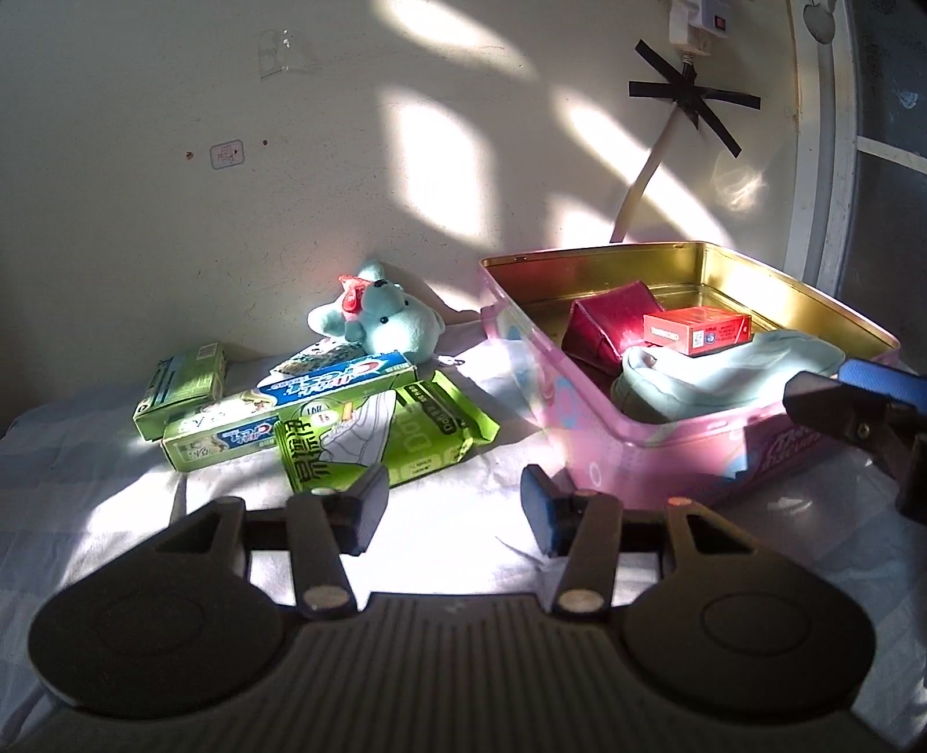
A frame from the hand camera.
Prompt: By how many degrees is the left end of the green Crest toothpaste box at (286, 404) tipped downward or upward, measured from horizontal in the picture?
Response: Down by 21°

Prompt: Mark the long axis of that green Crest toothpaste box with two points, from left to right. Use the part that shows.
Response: (164, 452) and (410, 358)

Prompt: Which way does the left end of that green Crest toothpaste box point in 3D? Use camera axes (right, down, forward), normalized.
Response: x=-0.87, y=0.34, z=-0.36

